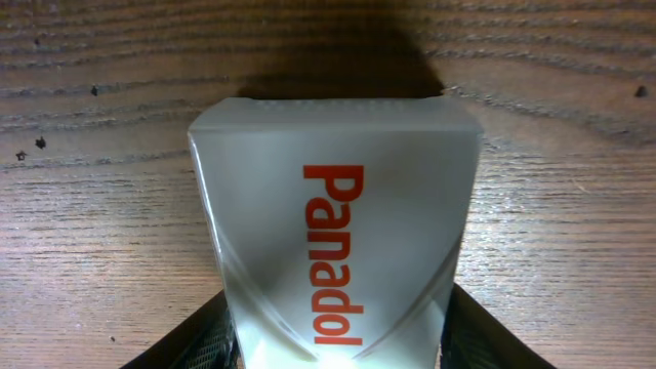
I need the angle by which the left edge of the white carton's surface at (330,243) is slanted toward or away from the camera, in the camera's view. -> 2 degrees away from the camera
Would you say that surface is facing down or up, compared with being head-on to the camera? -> Down
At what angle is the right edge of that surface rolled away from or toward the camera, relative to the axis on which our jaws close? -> 2 degrees toward the camera
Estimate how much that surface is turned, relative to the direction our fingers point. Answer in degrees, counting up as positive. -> -1
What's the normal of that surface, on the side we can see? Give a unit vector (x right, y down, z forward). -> (-0.04, 0.43, -0.90)
